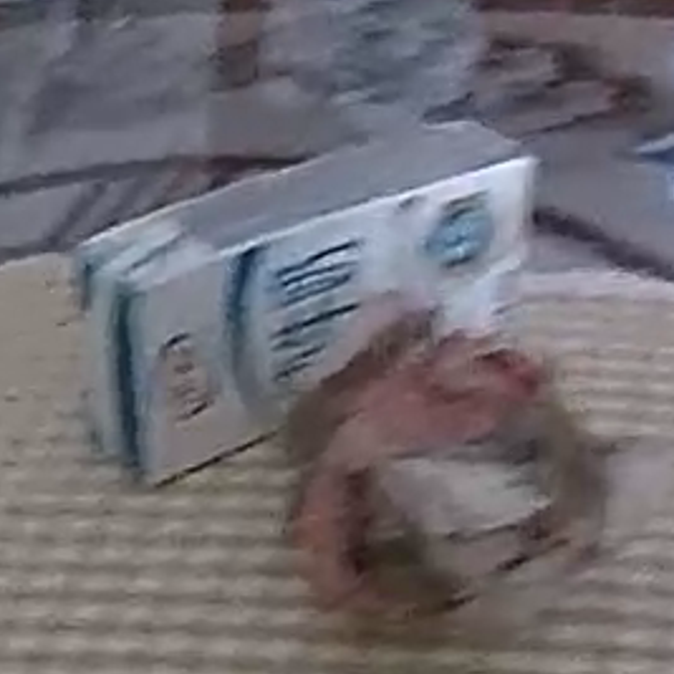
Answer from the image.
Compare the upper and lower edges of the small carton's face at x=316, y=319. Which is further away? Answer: lower
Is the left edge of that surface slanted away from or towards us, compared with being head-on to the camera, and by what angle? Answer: towards by 32°
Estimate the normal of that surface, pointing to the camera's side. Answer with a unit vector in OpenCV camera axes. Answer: x=0.52, y=0.33, z=-0.79
